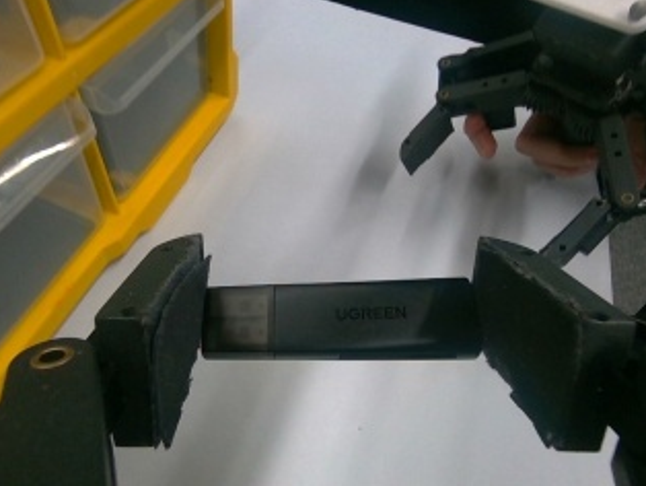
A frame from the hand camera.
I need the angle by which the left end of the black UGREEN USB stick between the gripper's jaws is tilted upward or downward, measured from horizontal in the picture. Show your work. Ends: left (203, 324); right (479, 321)
Result: down by 1°
